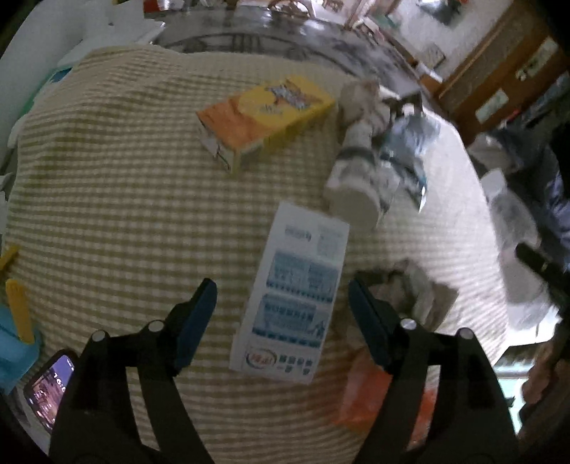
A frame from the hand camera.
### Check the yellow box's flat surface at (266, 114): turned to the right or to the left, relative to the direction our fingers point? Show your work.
Normal (right, down, forward): [0.26, -0.27, -0.93]
Fingers: [-0.02, -0.30, 0.95]
Result: Right

